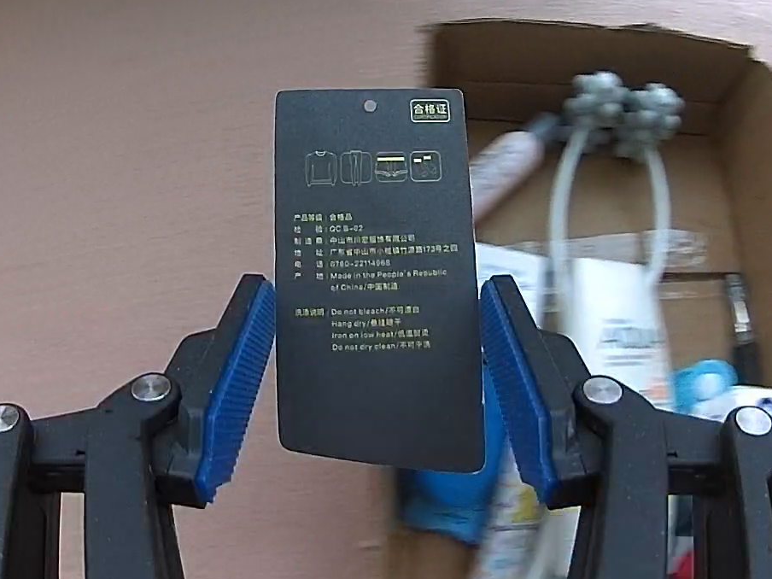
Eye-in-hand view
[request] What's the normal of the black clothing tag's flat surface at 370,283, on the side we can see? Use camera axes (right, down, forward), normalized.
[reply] (0.02, -0.03, -1.00)
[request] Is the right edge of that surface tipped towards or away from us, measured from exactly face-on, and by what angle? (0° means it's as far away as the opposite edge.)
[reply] 0°
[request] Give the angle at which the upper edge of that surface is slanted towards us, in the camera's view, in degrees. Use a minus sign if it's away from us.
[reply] -2
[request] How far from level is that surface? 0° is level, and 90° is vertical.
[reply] 16°
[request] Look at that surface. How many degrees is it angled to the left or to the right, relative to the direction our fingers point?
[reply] 0°
